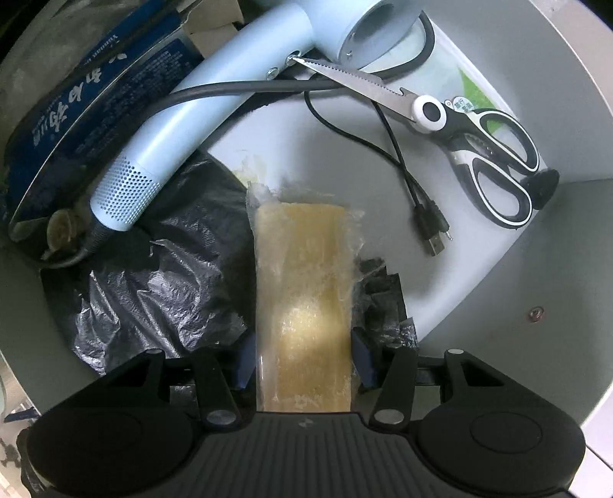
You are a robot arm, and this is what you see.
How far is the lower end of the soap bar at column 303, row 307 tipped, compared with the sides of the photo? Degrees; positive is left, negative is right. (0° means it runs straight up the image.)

-2

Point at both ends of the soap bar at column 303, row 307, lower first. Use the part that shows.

column 306, row 413 and column 300, row 201

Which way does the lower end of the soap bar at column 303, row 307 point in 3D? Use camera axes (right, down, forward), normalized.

[0.03, 0.97, -0.24]

